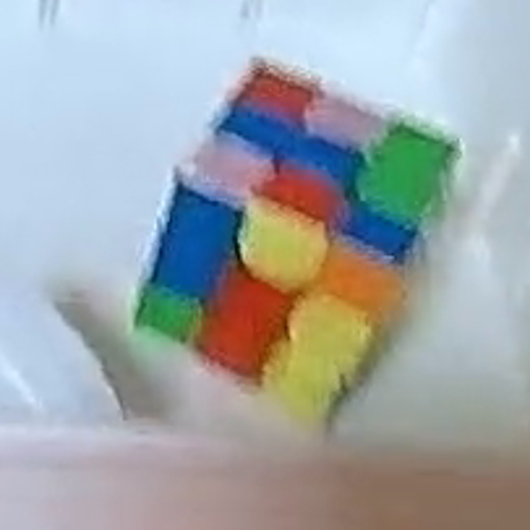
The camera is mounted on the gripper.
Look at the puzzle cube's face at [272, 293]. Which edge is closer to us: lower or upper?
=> Upper
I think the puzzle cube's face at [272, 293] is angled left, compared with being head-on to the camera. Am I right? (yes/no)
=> Yes
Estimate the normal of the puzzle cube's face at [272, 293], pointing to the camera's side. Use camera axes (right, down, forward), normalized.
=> (-0.37, 0.56, -0.74)
